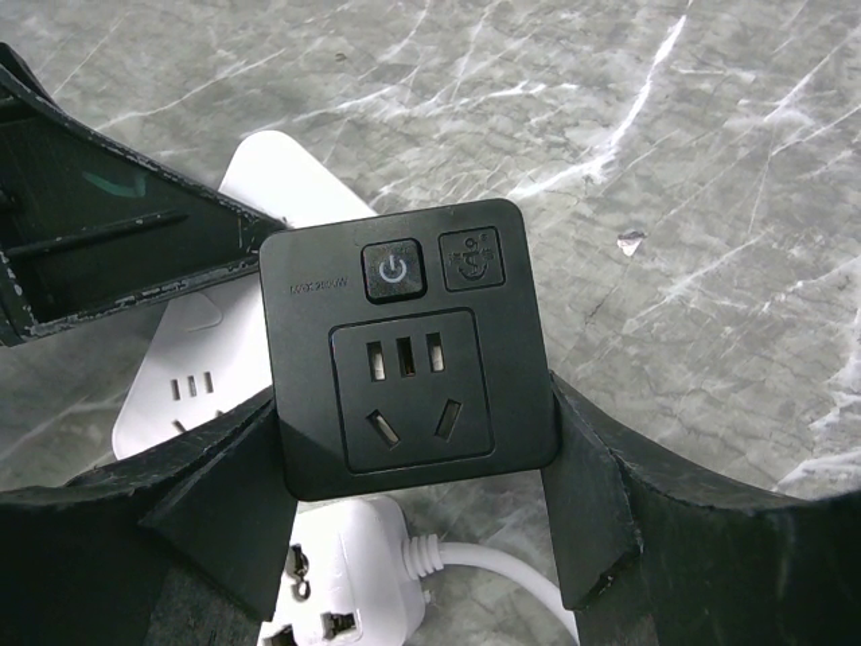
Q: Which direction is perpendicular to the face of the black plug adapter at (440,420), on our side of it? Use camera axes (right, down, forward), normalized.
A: (-0.01, -0.08, -1.00)
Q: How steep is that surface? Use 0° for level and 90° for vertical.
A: 16°
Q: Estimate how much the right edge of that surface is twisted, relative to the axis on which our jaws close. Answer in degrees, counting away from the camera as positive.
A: 1
